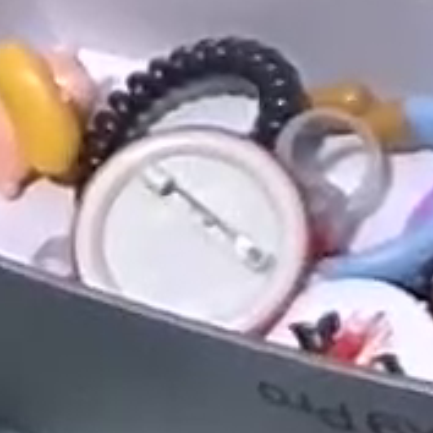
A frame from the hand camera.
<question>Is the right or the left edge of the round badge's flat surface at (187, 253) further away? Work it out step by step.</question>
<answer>Normal (right, down, forward): x=-0.23, y=-0.23, z=-0.95
Result: the left edge</answer>
